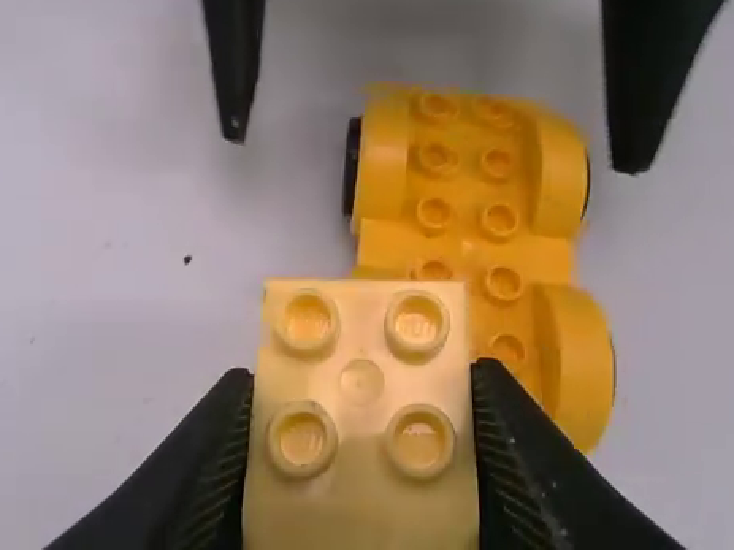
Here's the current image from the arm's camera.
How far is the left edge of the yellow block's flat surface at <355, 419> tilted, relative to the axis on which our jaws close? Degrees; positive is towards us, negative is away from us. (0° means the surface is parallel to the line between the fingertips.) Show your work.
Normal (right, down, forward): x=0.00, y=-0.32, z=-0.95
Line between the fingertips: x=1.00, y=-0.01, z=0.01
Result: 0
